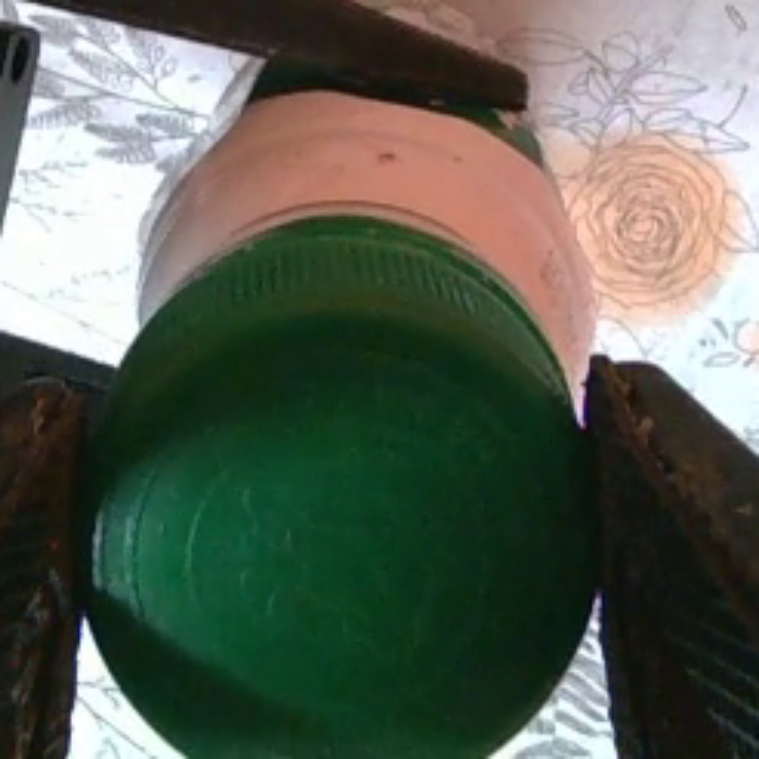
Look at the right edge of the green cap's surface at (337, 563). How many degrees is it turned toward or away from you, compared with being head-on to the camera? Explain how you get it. Normal (right, down, forward): [0.07, 0.28, -0.96]
Result: Away from me by 2°
